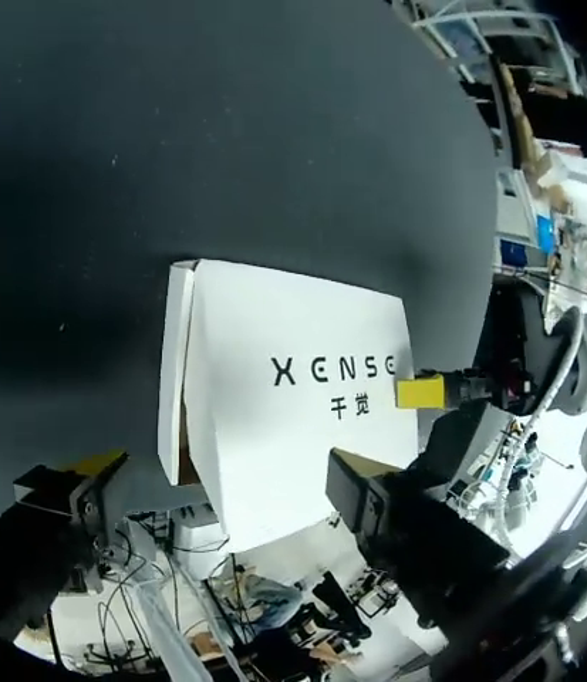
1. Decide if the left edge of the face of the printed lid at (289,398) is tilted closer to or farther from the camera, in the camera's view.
closer
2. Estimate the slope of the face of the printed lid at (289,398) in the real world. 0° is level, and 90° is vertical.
26 degrees
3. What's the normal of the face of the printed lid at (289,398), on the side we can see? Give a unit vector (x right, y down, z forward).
x=0.65, y=-0.16, z=-0.74
